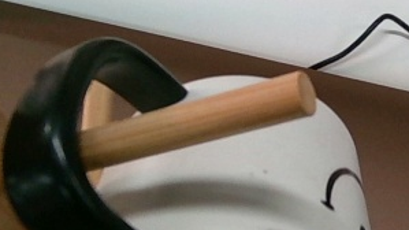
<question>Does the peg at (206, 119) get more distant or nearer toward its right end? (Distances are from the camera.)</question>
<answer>nearer</answer>
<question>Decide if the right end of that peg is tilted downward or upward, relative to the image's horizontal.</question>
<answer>upward</answer>
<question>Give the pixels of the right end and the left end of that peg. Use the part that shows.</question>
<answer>(314, 89) and (81, 154)</answer>
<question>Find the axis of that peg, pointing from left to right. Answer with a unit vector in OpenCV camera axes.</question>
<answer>[0.81, -0.23, -0.53]</answer>
